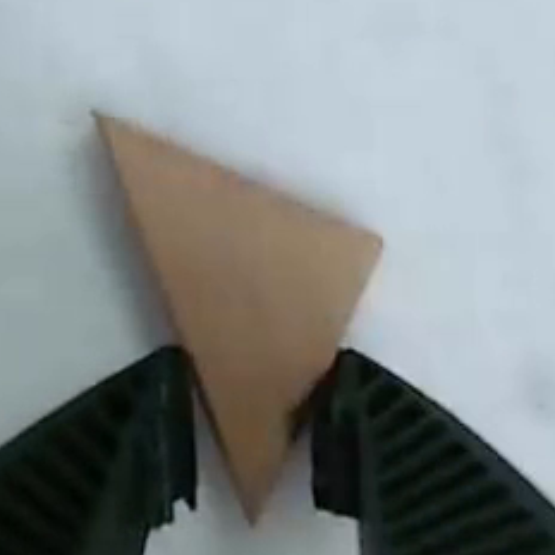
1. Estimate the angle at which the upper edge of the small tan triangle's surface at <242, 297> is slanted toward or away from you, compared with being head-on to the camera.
6° toward me
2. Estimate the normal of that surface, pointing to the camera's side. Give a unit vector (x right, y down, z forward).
[0.01, 0.09, -1.00]
